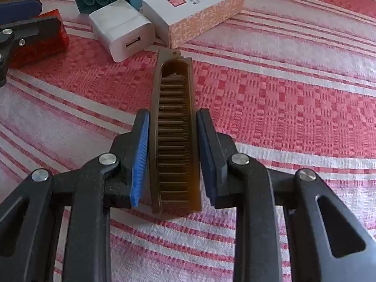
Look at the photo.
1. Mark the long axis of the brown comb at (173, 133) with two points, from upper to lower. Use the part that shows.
(171, 49) and (175, 216)
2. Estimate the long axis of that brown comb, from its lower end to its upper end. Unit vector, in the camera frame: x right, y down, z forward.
x=-0.06, y=-0.93, z=0.37
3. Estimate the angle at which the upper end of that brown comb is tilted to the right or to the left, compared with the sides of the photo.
Left by 1 degree.
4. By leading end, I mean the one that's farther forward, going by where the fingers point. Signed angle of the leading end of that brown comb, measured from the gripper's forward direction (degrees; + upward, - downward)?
32
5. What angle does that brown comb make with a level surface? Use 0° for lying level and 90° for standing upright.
1 degree.
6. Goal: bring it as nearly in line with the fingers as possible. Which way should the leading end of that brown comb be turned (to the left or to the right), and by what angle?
Turn it right by 1 degree.
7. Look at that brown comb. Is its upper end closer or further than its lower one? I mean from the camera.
Further.
